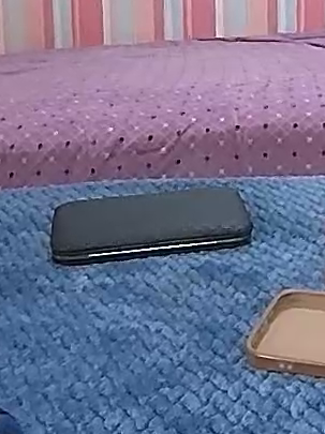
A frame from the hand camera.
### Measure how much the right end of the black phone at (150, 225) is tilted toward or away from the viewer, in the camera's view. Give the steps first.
Ends: right (250, 214); left (49, 236)
Axis, left to right (right, down, forward): (0.99, -0.11, 0.05)
Result: Away by 2°.

